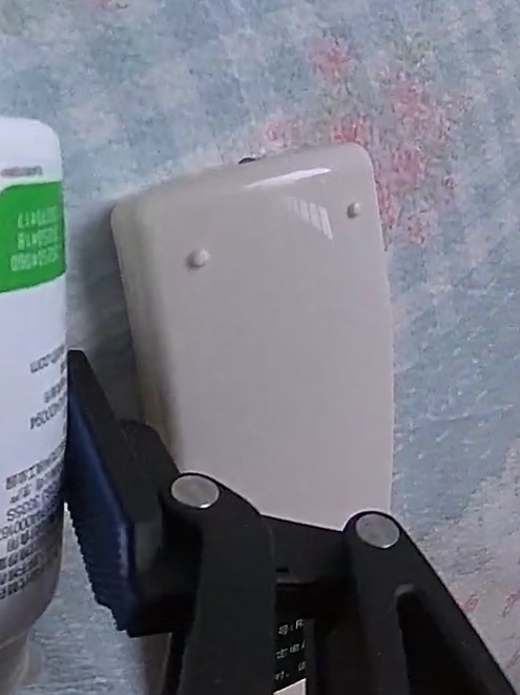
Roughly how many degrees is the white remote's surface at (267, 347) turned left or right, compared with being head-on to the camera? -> 35° right
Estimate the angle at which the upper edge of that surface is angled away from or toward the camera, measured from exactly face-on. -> 16° toward
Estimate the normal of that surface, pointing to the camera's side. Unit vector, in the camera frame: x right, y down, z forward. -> (0.55, 0.23, -0.80)
